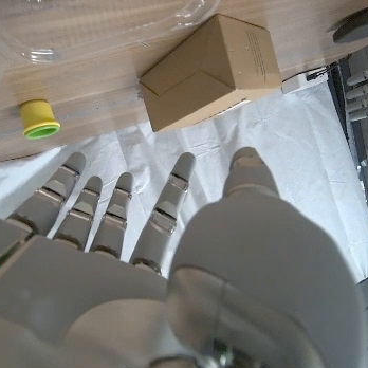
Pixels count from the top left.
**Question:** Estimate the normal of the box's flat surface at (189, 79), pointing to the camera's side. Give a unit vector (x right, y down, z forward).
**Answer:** x=-0.56, y=0.22, z=-0.80

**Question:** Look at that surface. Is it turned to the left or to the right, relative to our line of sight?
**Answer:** Left.

